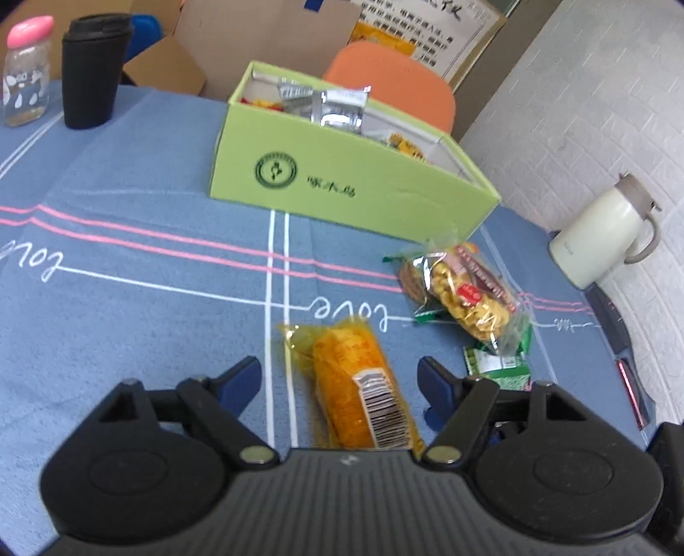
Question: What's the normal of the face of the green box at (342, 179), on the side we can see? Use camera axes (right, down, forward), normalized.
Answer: [0.15, 0.77, -0.62]

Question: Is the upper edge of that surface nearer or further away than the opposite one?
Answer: Nearer

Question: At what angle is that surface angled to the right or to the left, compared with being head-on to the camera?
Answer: 10° to the right

